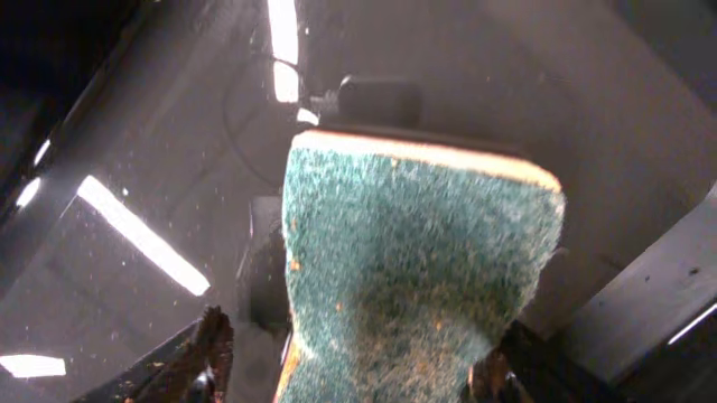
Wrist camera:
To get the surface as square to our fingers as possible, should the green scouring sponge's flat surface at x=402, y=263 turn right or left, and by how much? turn it right by 6°
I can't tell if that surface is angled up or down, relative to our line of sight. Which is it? down
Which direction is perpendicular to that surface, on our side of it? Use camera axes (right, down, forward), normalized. x=-0.10, y=0.27, z=-0.96
